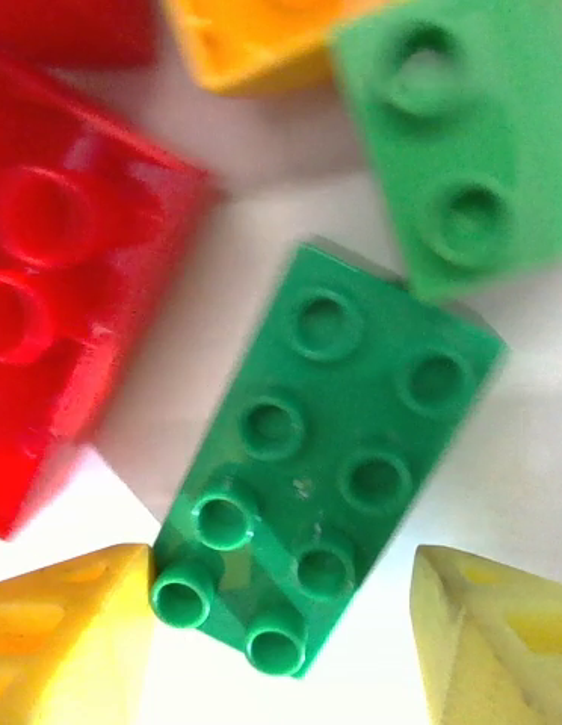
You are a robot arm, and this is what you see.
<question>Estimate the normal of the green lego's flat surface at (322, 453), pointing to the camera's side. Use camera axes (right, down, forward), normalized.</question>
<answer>[-0.18, 0.22, -0.96]</answer>
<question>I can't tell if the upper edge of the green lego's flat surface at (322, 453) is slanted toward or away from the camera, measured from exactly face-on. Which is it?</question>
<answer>toward the camera</answer>
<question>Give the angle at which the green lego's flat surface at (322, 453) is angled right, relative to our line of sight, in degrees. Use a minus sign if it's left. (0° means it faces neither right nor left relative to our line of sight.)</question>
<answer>-7</answer>
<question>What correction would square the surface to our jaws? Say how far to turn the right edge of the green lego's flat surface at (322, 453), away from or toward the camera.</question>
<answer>turn it away from the camera by 10 deg</answer>
